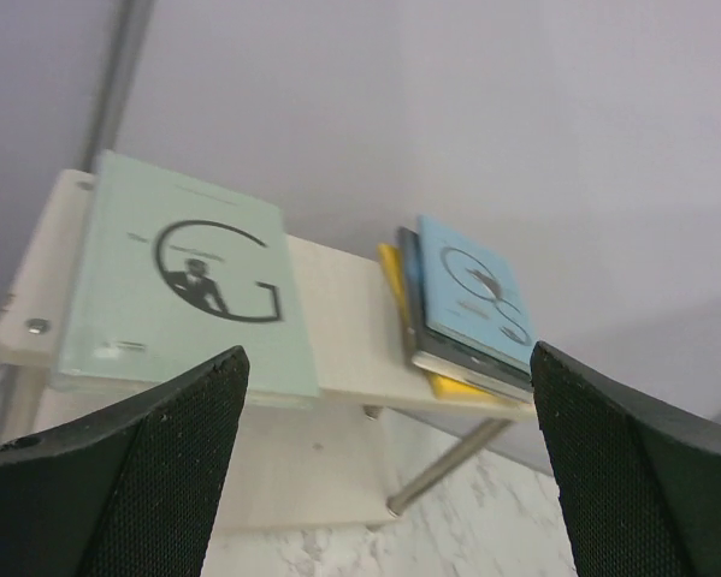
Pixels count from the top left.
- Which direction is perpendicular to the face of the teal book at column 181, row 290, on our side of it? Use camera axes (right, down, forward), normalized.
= (0.50, -0.67, -0.54)
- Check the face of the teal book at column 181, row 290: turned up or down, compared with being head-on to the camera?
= up
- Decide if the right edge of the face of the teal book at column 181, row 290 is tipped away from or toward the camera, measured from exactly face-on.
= away
